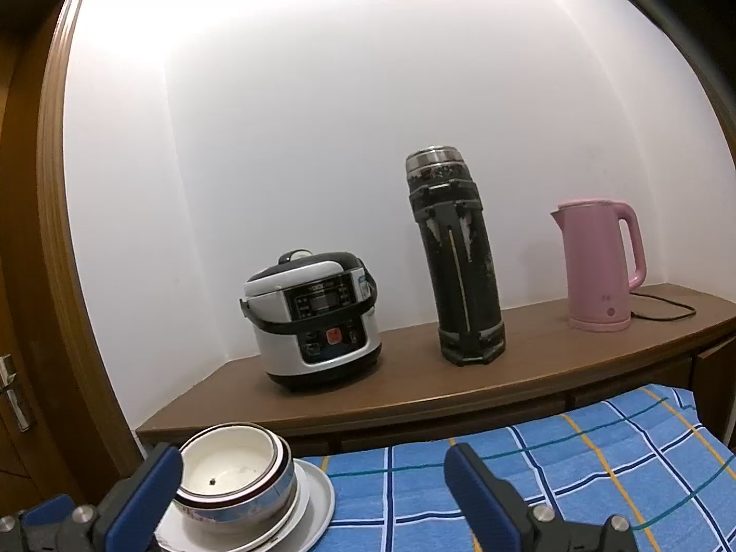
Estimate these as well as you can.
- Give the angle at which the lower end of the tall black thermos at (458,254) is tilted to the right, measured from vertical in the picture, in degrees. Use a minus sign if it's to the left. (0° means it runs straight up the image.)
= 13
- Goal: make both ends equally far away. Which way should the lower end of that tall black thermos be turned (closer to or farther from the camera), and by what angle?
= Turn it 3° closer to the camera
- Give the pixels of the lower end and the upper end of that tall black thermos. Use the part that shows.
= (476,364) and (426,147)
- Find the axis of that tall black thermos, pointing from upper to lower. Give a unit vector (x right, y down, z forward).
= (0.24, 0.97, 0.05)
